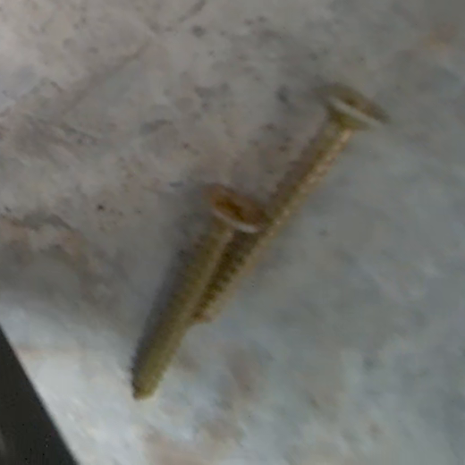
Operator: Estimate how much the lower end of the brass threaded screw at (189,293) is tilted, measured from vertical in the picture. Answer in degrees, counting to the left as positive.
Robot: 28
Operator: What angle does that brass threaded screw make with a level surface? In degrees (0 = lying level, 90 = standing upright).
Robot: 6 deg
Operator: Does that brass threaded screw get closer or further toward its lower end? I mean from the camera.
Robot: further
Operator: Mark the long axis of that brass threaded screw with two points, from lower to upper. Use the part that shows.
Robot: (133,396) and (242,194)
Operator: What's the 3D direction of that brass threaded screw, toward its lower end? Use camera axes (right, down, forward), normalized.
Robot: x=-0.42, y=0.70, z=0.58
